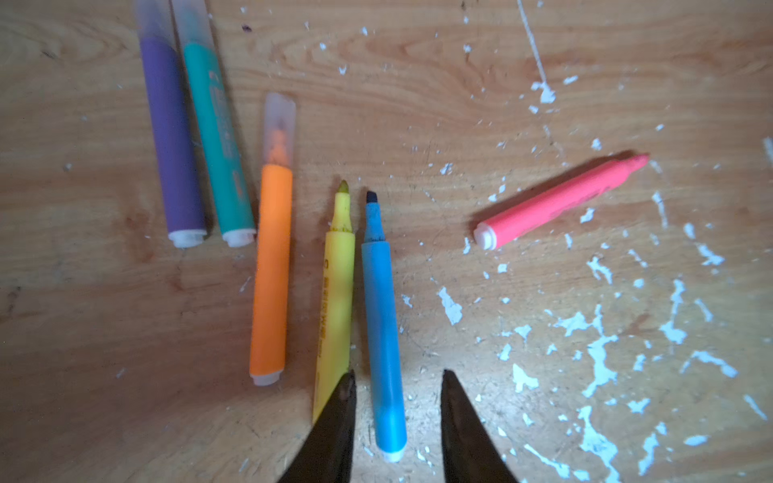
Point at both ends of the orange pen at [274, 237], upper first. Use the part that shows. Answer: [282, 94] and [266, 385]
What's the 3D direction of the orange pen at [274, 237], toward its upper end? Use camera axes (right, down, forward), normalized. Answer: [0.00, -0.99, 0.11]
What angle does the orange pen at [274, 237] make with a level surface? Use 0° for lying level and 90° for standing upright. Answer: 1°.
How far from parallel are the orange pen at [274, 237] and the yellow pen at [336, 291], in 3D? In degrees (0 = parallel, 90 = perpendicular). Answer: 4°.
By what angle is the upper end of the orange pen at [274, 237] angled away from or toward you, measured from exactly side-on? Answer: Away by 8°.
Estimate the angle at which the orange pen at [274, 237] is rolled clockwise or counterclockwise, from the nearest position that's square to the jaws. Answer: 0°.
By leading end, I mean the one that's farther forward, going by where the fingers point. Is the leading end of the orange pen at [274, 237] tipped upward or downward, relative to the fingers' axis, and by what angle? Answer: Up by 55°.
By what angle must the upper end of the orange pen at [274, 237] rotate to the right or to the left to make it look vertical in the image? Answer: Turn it left by 3°.
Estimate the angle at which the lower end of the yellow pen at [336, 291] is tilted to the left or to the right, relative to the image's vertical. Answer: Left by 5°.
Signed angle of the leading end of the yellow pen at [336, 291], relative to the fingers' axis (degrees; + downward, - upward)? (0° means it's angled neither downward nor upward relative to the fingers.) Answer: -56
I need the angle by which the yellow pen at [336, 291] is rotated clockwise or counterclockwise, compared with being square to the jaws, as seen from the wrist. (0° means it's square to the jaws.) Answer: CW by 5°.
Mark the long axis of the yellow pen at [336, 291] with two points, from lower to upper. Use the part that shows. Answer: [326, 421] and [345, 181]
